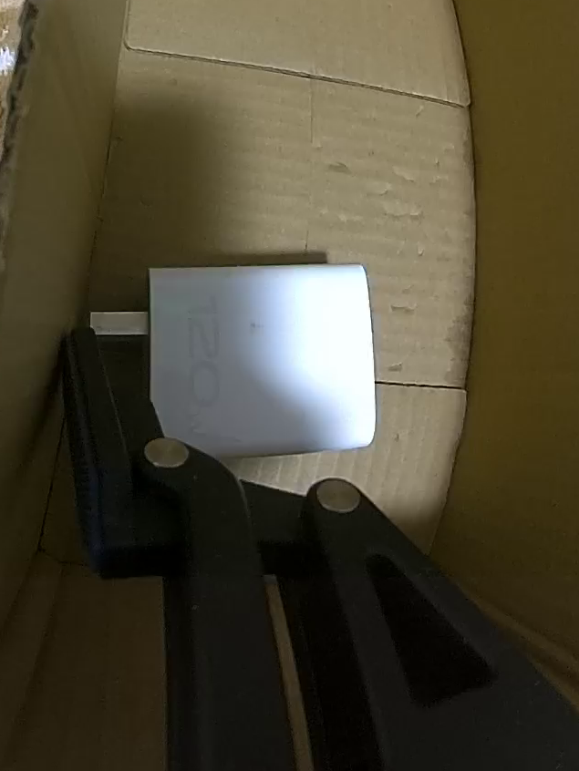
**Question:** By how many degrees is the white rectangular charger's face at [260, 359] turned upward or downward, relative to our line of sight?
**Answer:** upward by 3 deg

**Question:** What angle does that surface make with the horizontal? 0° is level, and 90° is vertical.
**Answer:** 2 deg

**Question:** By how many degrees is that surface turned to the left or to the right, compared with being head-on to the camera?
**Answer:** to the right by 13 deg

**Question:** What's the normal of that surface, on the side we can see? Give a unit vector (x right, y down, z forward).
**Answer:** [0.28, 0.00, -0.96]

